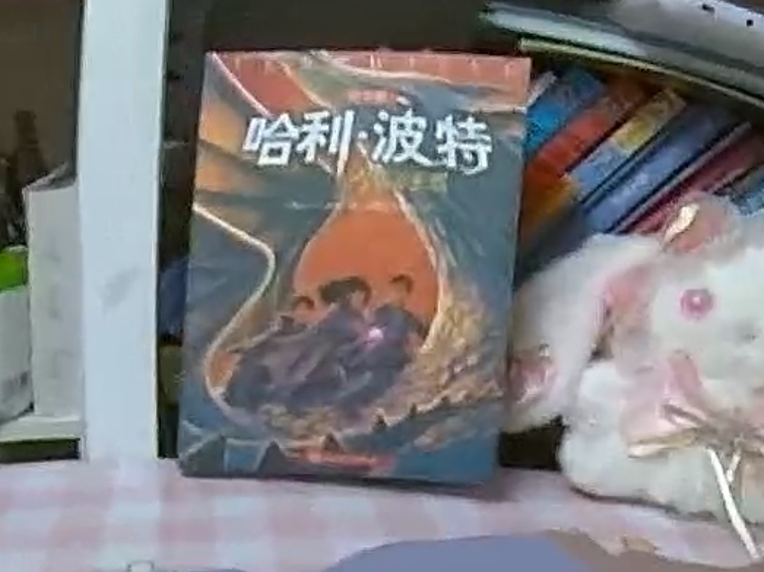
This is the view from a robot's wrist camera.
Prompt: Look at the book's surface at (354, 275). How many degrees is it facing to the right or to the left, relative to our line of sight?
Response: 8 degrees left

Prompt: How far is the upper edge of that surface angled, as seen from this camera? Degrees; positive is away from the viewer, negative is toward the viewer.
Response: 6

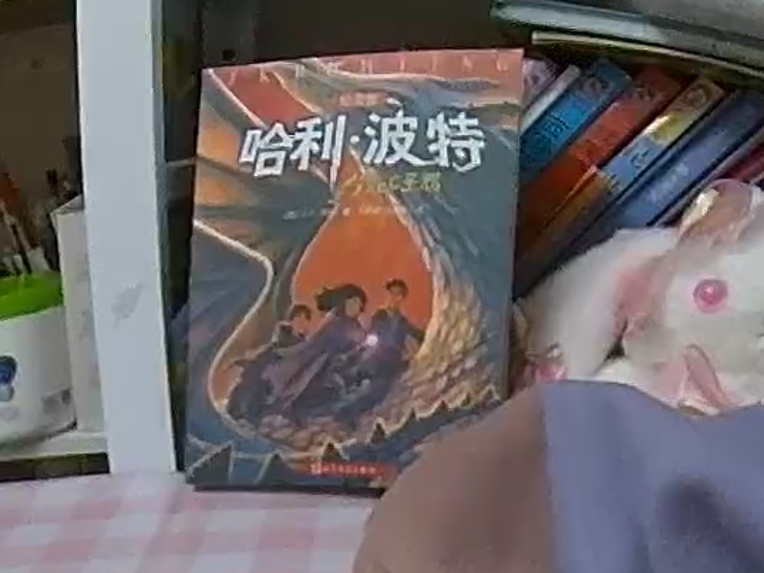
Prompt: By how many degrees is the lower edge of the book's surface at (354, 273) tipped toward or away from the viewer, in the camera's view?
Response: 7 degrees toward

